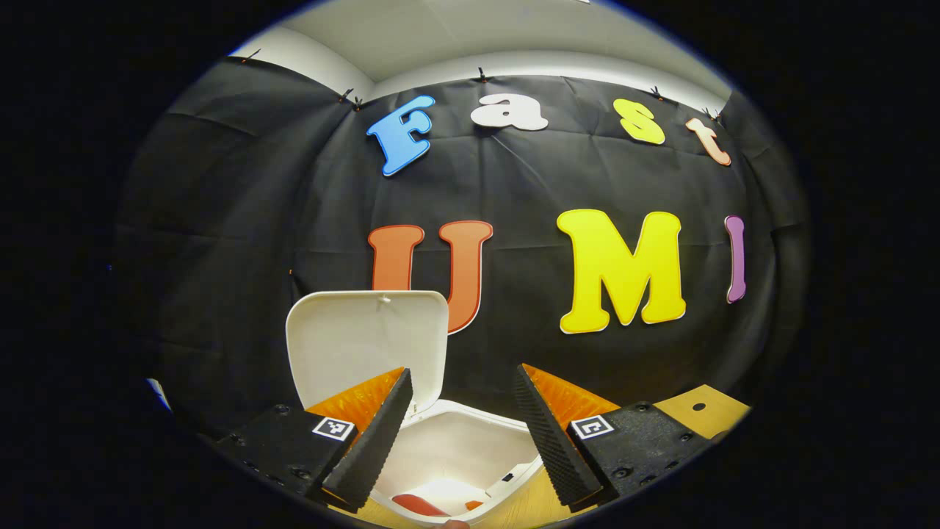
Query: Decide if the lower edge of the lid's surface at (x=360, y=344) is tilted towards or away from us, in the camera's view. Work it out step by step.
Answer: Normal (right, down, forward): (0.83, 0.09, -0.56)
Result: away from us
